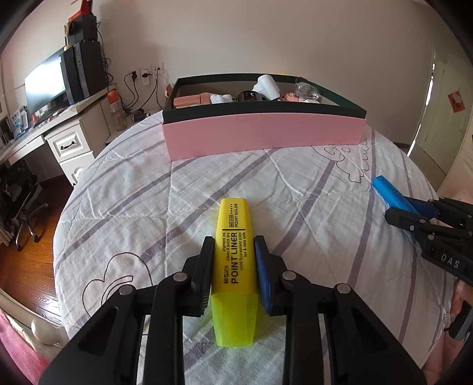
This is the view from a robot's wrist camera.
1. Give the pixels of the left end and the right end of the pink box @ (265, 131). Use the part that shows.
(164, 145) and (366, 131)
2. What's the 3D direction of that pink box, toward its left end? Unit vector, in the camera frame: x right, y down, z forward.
(-0.98, 0.16, -0.14)
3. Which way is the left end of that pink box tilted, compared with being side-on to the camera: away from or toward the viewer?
Toward the viewer
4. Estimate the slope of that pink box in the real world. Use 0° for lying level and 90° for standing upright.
1 degree
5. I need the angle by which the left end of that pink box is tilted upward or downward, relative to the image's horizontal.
Downward by 4 degrees
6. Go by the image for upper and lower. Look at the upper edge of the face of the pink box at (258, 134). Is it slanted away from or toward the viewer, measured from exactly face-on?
Toward the viewer
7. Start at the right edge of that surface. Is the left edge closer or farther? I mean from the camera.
Closer
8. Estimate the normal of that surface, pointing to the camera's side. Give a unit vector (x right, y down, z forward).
(0.21, 0.66, -0.72)
